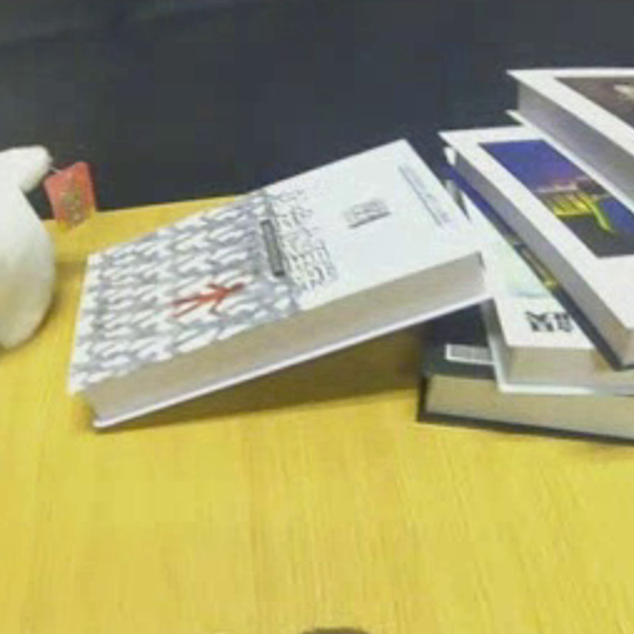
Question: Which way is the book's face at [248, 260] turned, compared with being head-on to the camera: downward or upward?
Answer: up

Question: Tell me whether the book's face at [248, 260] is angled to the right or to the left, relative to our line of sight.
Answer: left

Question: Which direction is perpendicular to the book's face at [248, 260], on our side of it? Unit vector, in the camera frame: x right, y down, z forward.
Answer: (-0.32, -0.75, -0.58)

